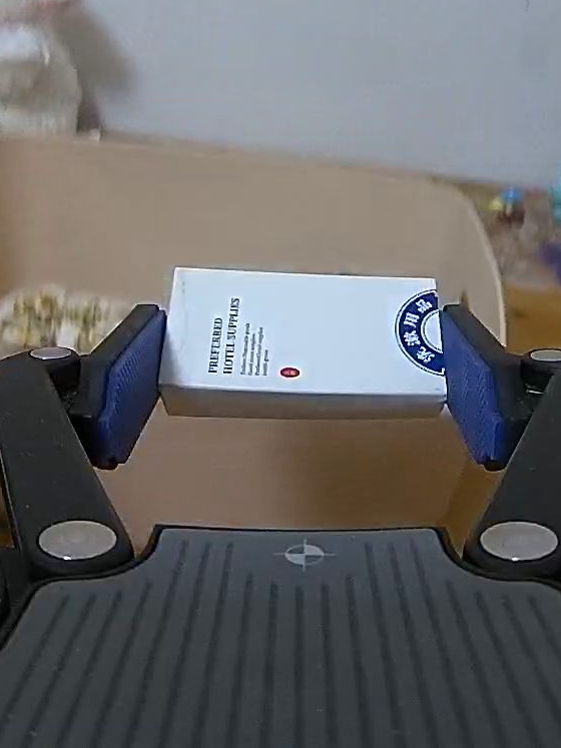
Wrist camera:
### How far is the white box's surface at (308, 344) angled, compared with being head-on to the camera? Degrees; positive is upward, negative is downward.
24

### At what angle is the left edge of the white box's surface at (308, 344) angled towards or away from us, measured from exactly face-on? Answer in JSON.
{"direction": "towards", "degrees": 2}

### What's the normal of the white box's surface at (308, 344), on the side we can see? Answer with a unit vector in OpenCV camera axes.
(0.00, -0.37, -0.93)

